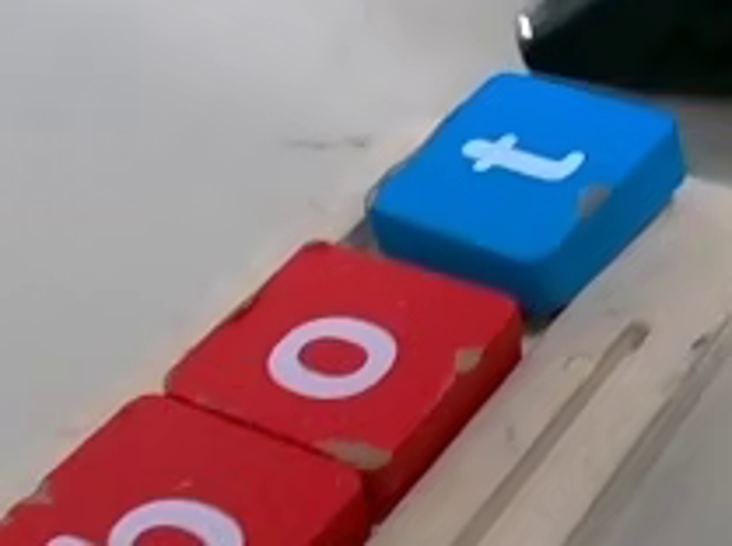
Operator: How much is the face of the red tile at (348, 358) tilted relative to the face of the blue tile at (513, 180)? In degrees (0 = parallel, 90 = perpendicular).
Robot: 5°.
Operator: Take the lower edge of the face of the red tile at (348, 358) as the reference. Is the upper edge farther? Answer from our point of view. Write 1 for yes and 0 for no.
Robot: 1
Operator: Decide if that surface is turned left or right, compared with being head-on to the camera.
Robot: Left.
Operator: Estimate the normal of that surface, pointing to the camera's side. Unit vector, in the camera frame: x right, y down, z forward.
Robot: x=-0.09, y=-0.77, z=-0.63
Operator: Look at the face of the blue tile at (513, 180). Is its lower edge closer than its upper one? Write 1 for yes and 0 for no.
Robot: 1
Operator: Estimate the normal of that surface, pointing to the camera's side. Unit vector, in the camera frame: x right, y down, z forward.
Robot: x=-0.16, y=-0.74, z=-0.65
